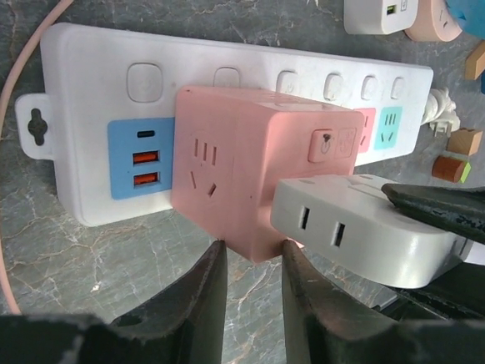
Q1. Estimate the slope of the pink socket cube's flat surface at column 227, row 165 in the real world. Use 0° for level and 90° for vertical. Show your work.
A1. Normal (right, down, forward): (-0.77, 0.08, -0.63)
Up: (0.64, 0.30, -0.71)
Result: 89°.

